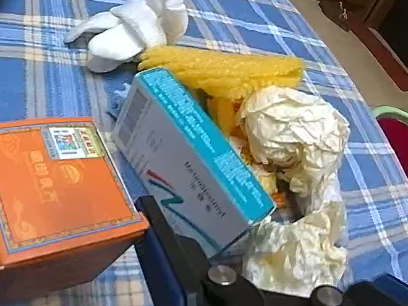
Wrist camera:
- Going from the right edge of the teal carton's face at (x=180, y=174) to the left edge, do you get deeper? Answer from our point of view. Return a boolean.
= true
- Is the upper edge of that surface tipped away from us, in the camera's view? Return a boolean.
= false
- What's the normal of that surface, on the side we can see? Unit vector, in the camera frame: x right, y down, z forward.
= (-0.65, 0.27, -0.71)
